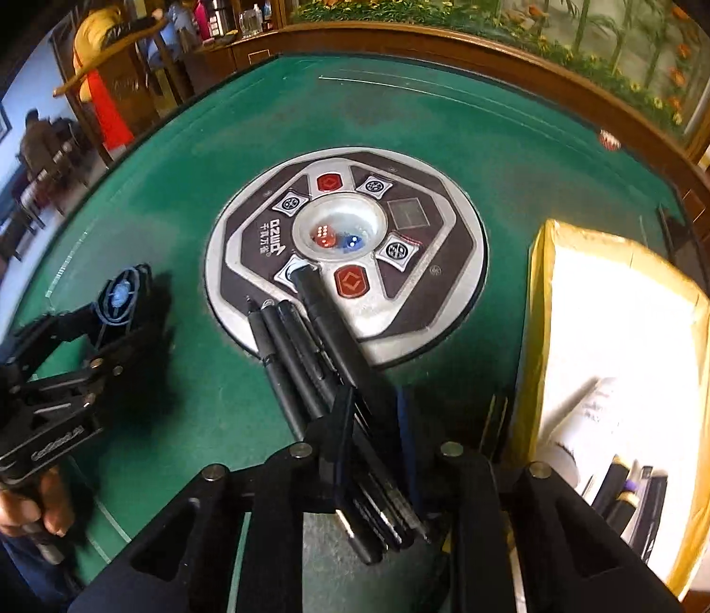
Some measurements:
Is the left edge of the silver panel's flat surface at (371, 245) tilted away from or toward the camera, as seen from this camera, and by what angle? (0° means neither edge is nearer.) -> Away by 1°
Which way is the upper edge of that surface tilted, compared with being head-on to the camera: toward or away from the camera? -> Away
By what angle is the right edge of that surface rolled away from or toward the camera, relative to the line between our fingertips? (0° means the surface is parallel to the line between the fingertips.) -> 0°
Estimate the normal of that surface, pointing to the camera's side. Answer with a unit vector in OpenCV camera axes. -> x=-0.06, y=-0.44, z=-0.90
